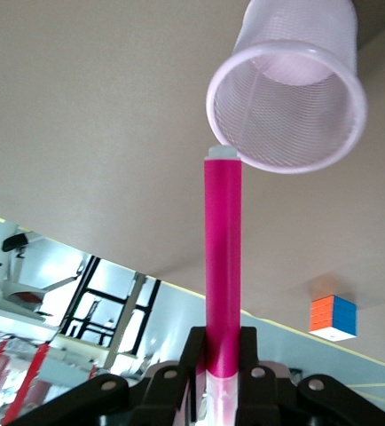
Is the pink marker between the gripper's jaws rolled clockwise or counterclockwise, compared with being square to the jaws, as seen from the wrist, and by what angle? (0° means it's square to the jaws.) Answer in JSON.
{"direction": "clockwise", "degrees": 3}
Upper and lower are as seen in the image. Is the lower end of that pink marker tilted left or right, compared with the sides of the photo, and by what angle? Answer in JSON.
{"direction": "left", "degrees": 1}
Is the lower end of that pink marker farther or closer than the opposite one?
Farther.
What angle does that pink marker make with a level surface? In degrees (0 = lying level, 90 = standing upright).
48 degrees.
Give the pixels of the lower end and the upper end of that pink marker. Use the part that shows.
column 221, row 425 and column 225, row 145
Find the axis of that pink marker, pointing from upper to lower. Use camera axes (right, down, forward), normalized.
x=0.00, y=0.99, z=0.14
